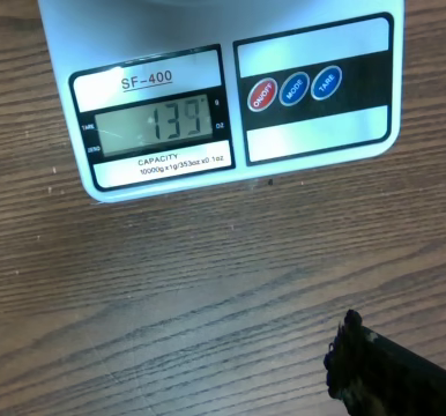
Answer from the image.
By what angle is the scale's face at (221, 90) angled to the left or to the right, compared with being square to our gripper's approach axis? 0 deg
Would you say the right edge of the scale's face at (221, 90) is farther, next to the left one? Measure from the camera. yes
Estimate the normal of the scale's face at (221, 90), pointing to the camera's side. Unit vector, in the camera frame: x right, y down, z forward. x=0.15, y=0.33, z=-0.93
